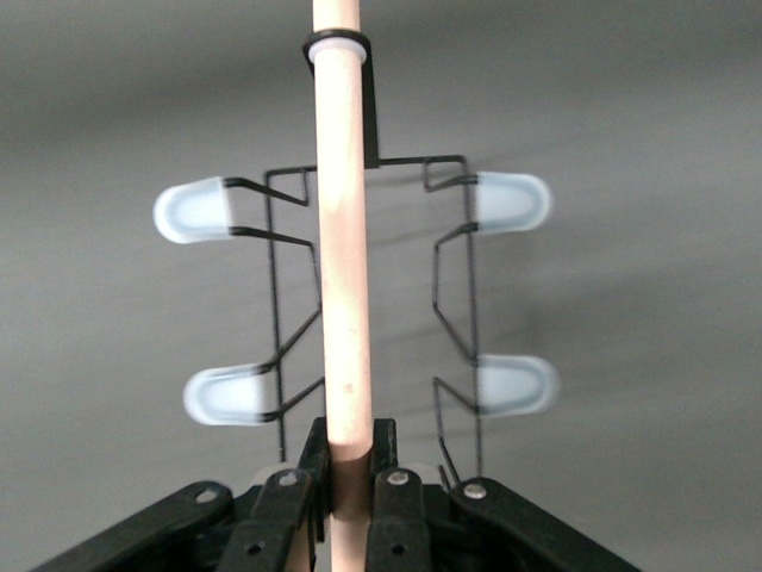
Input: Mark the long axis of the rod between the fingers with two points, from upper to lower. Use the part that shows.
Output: (x=336, y=43) and (x=357, y=571)
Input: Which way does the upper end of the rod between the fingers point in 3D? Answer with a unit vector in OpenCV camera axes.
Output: x=-0.04, y=-1.00, z=-0.04
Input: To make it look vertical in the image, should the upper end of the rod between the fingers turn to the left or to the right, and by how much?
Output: turn it 2° to the right
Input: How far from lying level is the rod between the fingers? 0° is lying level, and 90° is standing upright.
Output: 8°
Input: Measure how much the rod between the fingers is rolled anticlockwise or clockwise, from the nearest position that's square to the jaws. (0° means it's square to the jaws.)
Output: 1° anticlockwise
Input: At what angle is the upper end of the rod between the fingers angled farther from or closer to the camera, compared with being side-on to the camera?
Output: 6° closer to the camera
